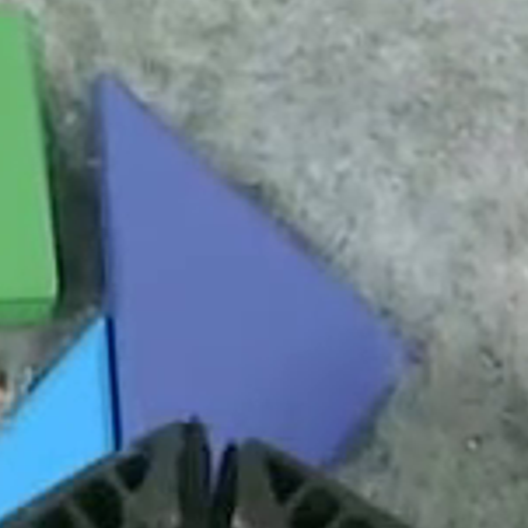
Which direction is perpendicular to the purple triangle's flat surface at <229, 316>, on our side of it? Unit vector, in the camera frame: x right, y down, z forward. (0.17, -0.24, -0.96)
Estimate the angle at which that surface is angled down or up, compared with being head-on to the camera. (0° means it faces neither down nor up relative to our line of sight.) 12 degrees up
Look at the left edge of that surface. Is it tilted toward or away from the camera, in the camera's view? toward
